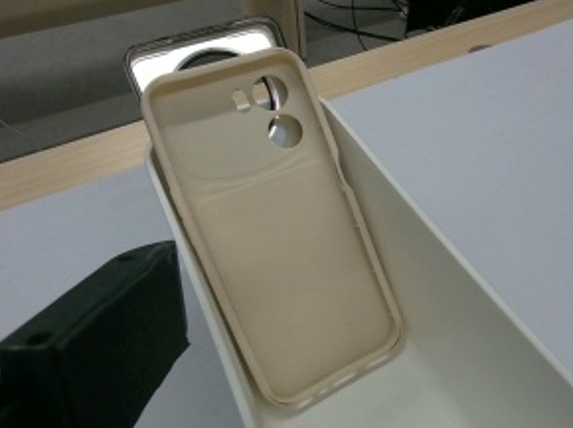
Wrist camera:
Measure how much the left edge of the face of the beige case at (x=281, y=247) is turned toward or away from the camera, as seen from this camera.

7 deg toward the camera

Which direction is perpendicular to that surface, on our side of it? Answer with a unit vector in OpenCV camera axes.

(0.14, -0.06, -0.99)

